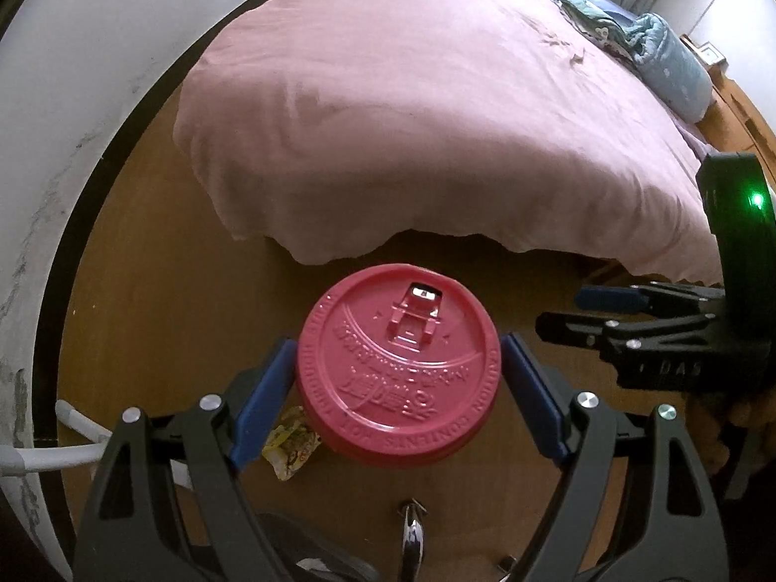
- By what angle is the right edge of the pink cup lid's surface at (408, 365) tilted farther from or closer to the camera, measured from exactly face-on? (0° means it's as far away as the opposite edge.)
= farther from the camera by 8°
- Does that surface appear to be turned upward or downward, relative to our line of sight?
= upward
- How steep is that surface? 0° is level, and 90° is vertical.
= 17°
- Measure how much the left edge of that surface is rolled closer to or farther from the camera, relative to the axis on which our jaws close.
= closer to the camera by 5°
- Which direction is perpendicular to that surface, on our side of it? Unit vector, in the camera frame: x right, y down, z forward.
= x=0.07, y=-0.56, z=-0.82
